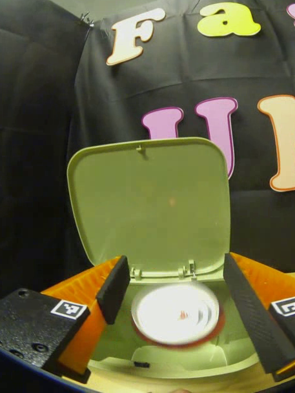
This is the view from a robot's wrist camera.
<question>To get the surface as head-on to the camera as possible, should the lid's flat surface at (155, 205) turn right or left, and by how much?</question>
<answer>turn it right by 5 degrees</answer>
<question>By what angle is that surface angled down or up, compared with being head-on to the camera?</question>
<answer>down by 20 degrees</answer>
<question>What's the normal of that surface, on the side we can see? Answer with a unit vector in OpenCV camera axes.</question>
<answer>[-0.11, 0.30, -0.95]</answer>
